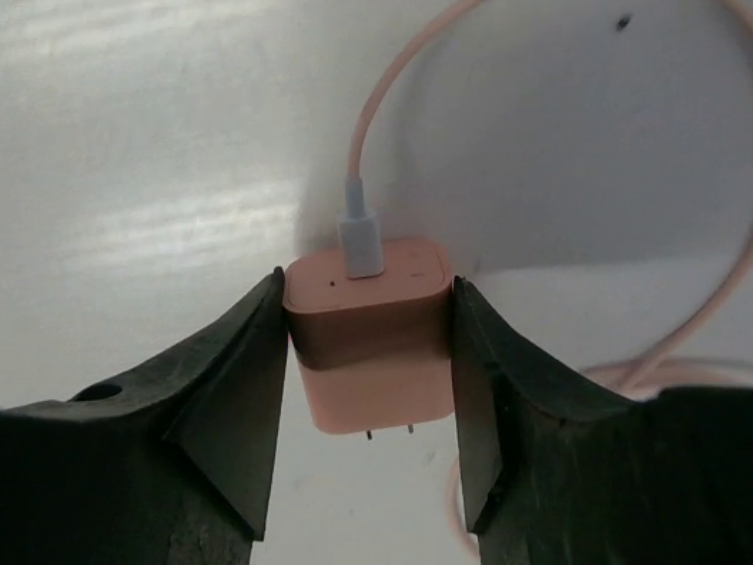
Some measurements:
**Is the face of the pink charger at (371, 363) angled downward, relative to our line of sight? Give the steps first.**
Normal (right, down, forward): x=0.06, y=0.59, z=-0.80
Result: Yes.

